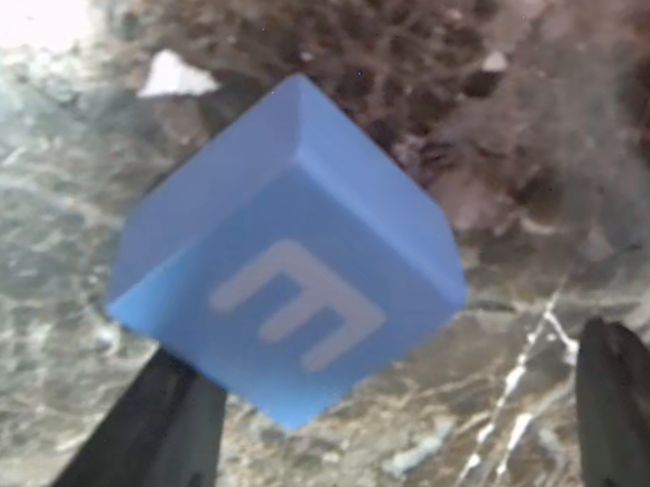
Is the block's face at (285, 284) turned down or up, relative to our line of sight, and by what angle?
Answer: 47 degrees down
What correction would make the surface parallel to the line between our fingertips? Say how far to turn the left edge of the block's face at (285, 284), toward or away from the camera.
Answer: turn it 7 degrees away from the camera
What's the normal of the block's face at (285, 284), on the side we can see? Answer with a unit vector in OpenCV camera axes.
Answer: x=0.04, y=0.70, z=-0.71
